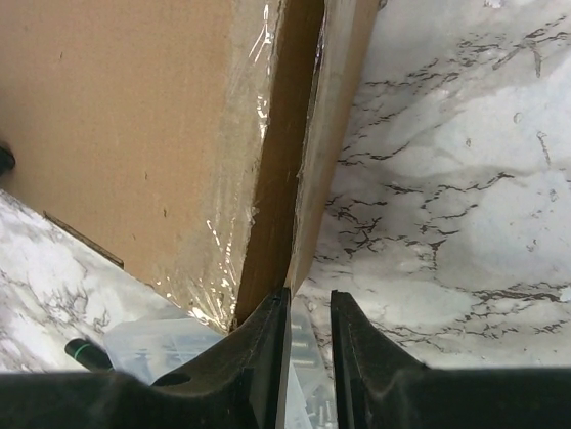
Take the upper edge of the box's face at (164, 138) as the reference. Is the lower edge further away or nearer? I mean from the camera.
further away
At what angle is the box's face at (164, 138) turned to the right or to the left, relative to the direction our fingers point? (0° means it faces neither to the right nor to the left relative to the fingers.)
33° to the left
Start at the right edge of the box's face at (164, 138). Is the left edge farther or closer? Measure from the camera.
farther
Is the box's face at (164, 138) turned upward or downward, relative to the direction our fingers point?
upward
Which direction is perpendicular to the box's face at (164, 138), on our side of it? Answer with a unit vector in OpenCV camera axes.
x=-0.58, y=0.23, z=-0.79
